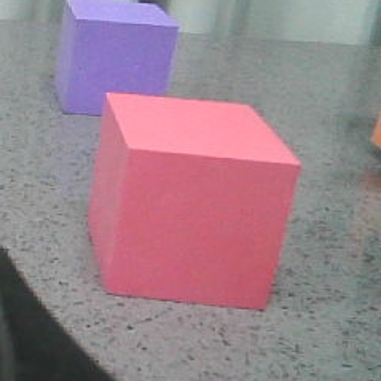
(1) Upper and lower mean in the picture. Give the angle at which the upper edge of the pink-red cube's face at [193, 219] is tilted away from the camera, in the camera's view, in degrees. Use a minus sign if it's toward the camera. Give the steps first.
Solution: Normal (right, down, forward): [0.18, 0.43, -0.89]
Result: -28
